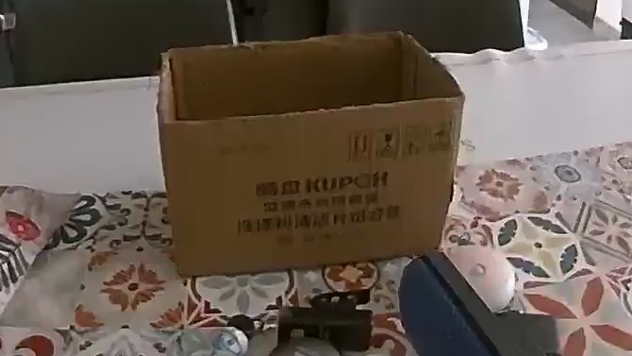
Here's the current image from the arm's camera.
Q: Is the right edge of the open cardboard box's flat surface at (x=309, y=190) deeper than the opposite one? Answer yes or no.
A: Yes.
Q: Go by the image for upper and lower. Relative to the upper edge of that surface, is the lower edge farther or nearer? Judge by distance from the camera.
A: Farther.
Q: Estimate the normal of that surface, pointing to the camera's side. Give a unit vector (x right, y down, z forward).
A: (0.17, 0.56, -0.81)
